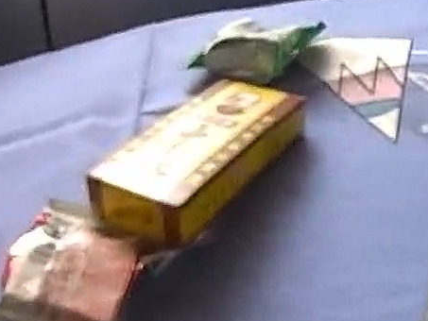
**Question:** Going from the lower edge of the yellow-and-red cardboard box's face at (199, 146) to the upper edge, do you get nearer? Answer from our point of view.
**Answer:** no

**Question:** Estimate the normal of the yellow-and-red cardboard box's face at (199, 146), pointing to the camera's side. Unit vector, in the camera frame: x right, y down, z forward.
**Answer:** x=-0.05, y=-0.86, z=-0.51

